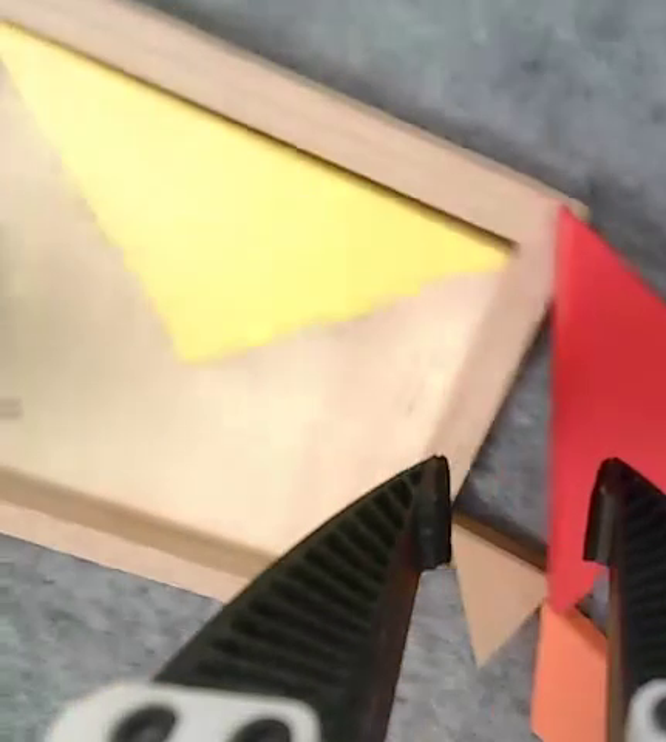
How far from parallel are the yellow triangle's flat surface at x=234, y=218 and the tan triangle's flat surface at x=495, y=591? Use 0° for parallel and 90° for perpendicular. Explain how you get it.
Normal (right, down, forward): [-0.27, 0.47, -0.84]
Other normal: [-0.22, 0.45, -0.87]
Result: 3 deg
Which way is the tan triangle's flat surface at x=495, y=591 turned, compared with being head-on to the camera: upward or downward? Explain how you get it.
Normal (right, down, forward): [-0.22, 0.45, -0.87]
Result: downward
